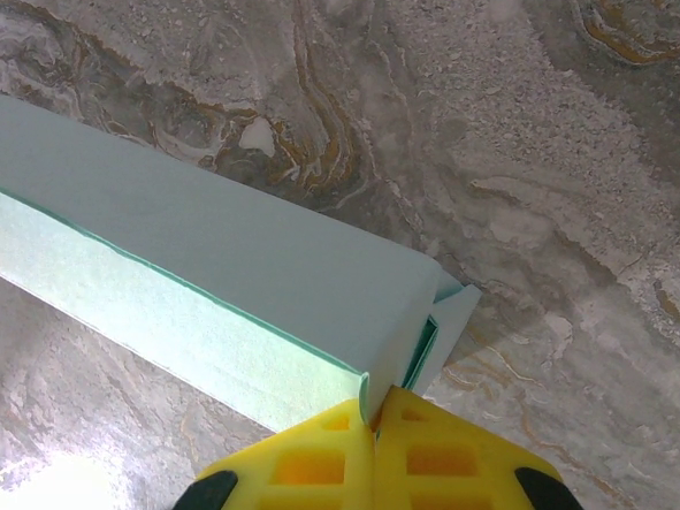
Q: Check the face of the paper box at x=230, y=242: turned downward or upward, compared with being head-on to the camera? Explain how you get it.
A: Normal (right, down, forward): (0.01, -0.73, -0.69)
Result: Upward.
